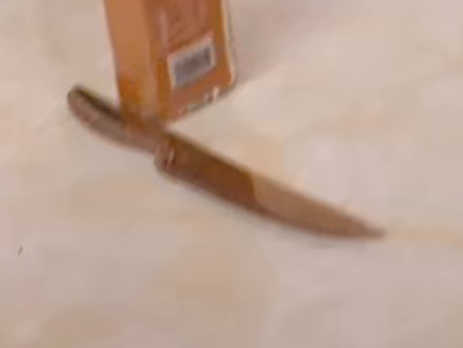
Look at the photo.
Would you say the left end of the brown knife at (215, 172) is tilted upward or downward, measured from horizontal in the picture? up
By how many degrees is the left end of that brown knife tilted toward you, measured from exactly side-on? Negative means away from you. -49
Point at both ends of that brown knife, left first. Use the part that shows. (65, 100) and (373, 247)
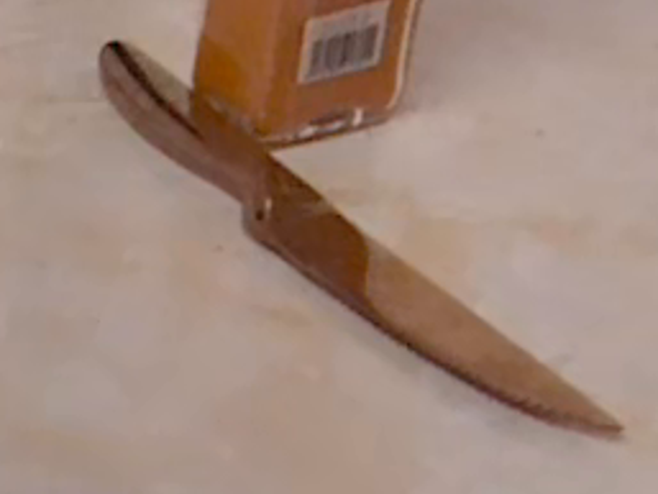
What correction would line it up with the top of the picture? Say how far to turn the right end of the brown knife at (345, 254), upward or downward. turn it 38° up
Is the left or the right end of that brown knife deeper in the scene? left
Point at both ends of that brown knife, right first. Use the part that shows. (602, 452) and (94, 59)
